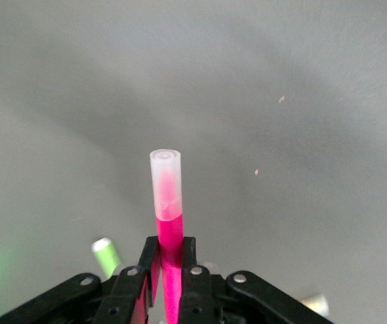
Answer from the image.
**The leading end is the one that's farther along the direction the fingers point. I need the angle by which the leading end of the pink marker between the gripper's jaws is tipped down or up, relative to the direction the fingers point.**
75° down

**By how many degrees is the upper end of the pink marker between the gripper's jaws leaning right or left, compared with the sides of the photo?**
3° left

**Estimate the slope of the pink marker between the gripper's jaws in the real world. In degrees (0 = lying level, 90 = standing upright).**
10°

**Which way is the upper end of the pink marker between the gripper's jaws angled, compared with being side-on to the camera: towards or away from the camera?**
Towards

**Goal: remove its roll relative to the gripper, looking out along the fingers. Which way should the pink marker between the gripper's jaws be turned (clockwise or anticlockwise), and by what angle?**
0°

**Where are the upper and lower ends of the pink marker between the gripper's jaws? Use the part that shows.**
(165, 149) and (174, 323)

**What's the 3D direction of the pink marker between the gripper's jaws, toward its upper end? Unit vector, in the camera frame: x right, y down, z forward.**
[-0.01, -0.95, -0.33]

